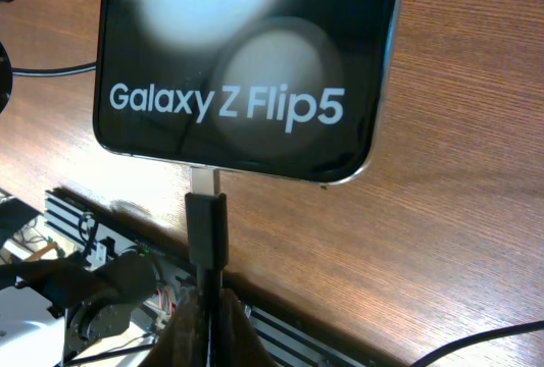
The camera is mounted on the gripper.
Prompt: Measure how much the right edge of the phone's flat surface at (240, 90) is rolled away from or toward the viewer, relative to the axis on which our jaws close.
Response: Toward by 24°.

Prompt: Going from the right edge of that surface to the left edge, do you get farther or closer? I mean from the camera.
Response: Farther.

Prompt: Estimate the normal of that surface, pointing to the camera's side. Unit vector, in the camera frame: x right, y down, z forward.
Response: (-0.25, 0.08, -0.96)

